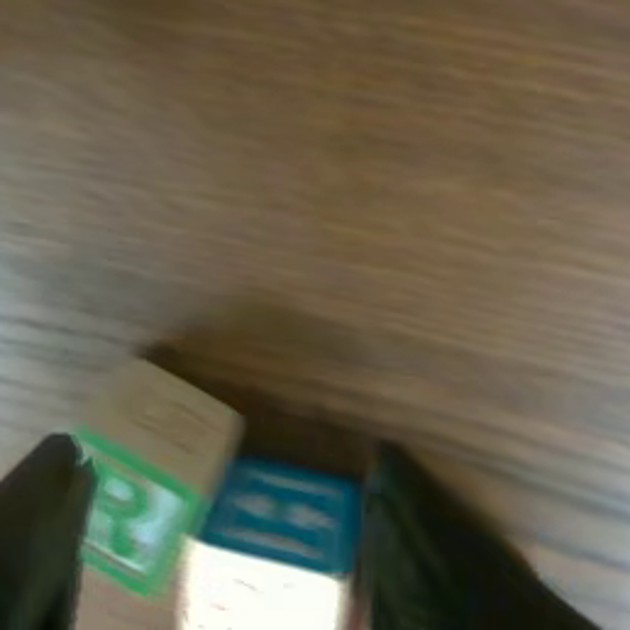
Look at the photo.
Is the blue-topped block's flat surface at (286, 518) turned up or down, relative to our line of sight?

up

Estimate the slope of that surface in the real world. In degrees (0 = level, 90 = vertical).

88 degrees

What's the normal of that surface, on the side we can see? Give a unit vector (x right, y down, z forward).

(0.15, -0.88, -0.45)

